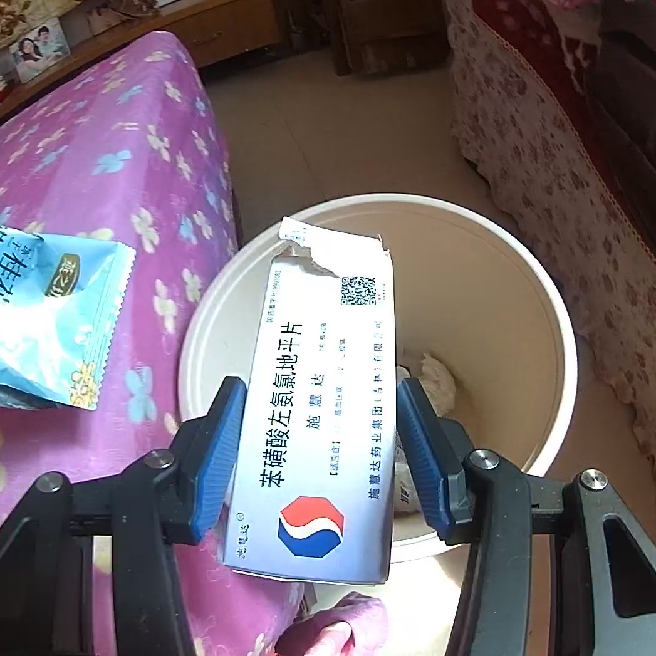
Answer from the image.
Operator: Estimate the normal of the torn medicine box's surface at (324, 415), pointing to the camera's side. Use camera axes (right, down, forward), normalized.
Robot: (-0.03, -0.53, -0.85)
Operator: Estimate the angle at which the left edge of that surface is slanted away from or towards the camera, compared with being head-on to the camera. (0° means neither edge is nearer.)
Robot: away from the camera by 2 degrees
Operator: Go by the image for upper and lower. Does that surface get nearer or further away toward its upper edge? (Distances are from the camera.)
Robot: further away
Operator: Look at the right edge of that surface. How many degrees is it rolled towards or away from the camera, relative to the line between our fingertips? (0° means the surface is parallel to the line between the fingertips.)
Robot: towards the camera by 4 degrees
